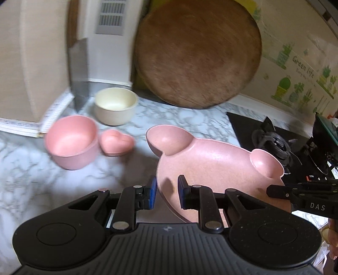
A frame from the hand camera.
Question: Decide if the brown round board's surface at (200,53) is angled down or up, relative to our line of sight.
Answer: down

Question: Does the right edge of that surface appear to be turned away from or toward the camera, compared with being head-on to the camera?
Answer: away

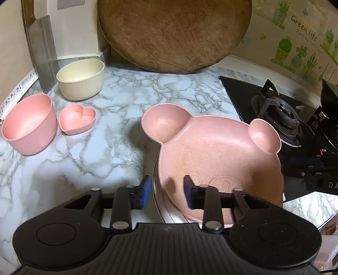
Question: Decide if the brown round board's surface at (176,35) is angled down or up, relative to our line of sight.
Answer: down

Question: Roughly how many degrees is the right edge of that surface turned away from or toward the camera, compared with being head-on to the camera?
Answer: away by 12 deg

